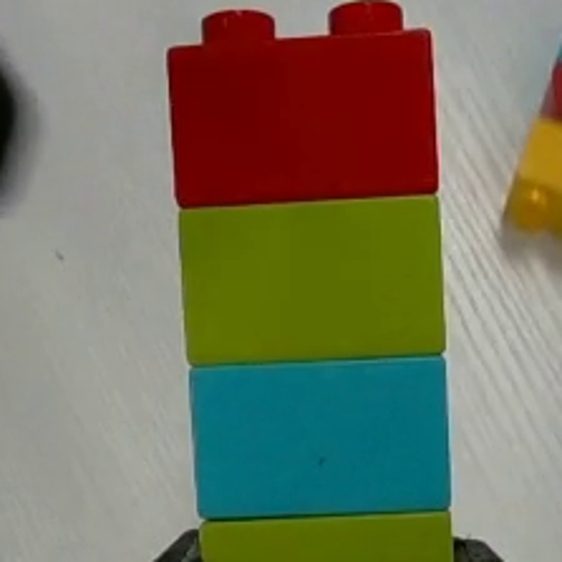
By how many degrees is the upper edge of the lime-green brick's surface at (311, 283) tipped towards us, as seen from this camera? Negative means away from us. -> 1
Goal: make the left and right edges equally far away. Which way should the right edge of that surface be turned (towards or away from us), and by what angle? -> turn it 4 degrees away from us
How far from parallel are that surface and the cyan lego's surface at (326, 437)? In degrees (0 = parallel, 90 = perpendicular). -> 1 degree
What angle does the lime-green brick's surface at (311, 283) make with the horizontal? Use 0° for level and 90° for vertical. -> 18 degrees
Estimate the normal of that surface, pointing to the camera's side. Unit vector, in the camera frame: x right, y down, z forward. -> [-0.10, 0.02, -0.99]
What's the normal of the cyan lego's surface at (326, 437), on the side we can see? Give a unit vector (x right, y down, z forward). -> [-0.11, 0.01, -0.99]
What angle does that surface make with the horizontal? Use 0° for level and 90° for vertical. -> 18 degrees
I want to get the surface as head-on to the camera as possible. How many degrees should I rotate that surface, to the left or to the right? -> turn it 4 degrees to the right
